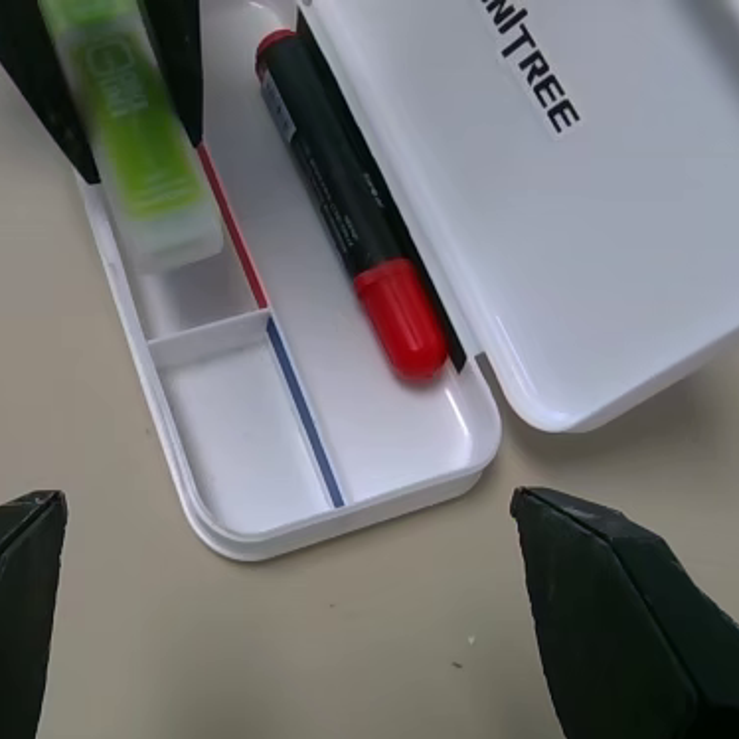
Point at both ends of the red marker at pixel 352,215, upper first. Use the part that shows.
267,36 and 430,378
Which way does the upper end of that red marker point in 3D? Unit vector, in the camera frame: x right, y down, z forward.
x=-0.39, y=-0.85, z=0.35
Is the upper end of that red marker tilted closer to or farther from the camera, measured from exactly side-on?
Farther.
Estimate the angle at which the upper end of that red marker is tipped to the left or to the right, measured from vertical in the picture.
26 deg left.
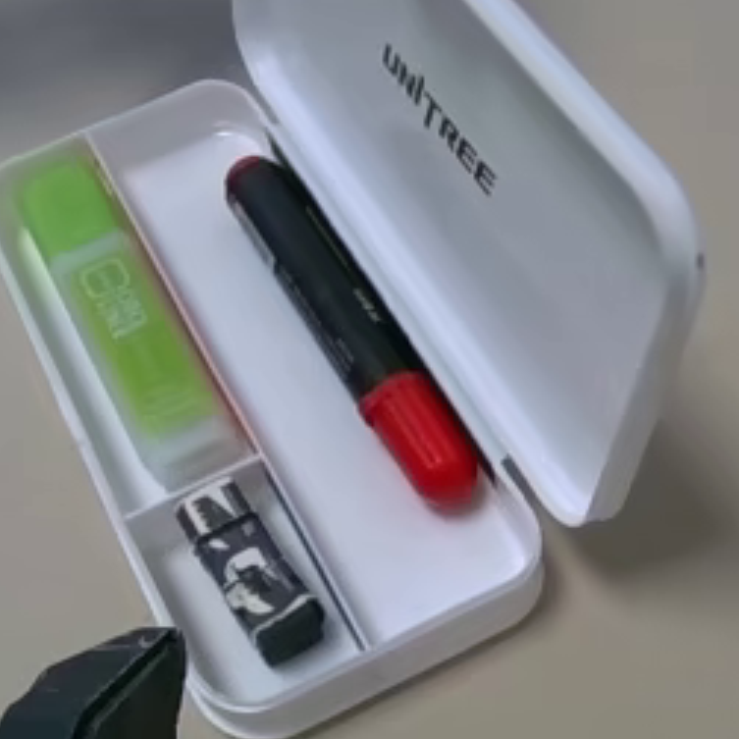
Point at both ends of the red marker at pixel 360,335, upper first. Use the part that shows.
246,157 and 467,502
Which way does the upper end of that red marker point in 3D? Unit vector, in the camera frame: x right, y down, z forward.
x=-0.43, y=-0.67, z=0.61
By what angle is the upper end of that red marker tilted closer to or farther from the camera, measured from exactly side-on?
40 deg farther.
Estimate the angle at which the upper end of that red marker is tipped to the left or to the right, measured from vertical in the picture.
33 deg left.
